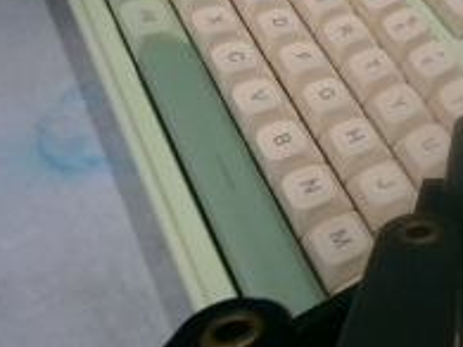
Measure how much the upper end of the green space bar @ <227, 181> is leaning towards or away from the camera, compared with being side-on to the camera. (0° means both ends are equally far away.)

37 degrees away.

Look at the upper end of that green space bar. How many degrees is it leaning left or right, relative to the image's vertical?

27 degrees left.

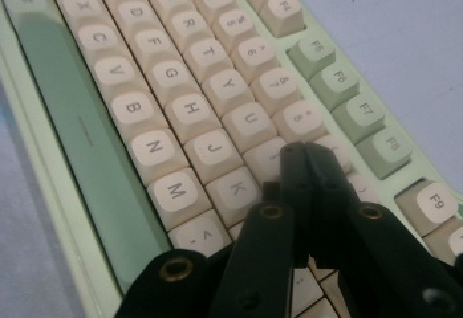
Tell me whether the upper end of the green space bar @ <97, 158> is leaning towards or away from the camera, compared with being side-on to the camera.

Away.

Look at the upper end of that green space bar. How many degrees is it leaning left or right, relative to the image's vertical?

23 degrees left.

